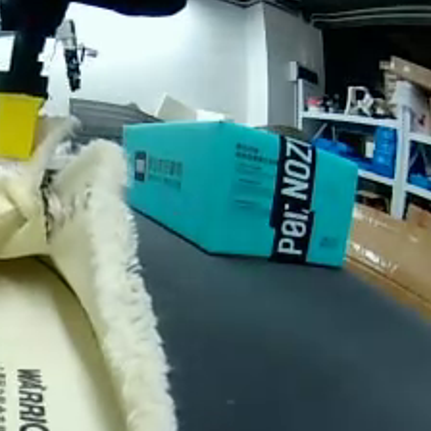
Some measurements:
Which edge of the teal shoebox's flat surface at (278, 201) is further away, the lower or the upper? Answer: lower
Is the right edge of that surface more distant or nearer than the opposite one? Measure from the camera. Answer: more distant
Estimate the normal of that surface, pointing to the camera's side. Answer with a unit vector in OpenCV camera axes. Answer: [0.47, 0.22, -0.85]
